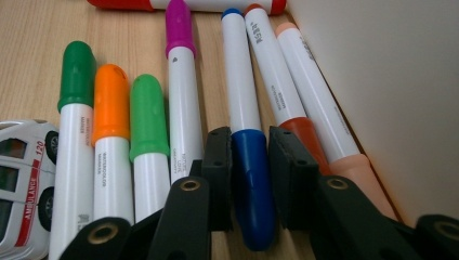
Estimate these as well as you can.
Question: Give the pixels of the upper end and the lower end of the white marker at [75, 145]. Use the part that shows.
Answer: [78, 41] and [72, 255]

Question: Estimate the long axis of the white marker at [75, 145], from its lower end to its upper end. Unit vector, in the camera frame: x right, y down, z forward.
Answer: x=-0.26, y=-0.86, z=0.43

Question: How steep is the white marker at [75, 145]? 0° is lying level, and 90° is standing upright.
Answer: 0°

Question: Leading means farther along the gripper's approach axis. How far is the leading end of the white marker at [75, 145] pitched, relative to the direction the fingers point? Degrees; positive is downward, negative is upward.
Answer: -45

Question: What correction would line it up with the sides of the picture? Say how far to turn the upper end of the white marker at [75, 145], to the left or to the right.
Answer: Turn it to the left by 2°

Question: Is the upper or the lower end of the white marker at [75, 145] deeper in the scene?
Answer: The upper end

